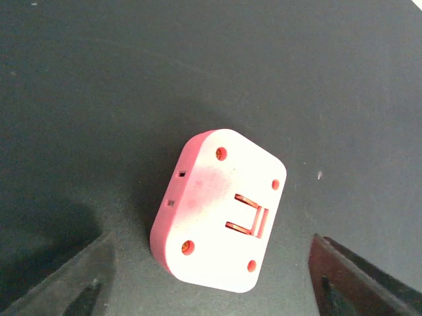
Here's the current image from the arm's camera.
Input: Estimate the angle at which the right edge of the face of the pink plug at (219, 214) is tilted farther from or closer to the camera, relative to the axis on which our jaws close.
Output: Farther by 35°
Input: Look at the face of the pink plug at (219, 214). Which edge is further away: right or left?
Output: Right
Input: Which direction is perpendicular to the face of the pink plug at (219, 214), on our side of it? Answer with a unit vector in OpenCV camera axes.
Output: [0.56, -0.02, -0.83]
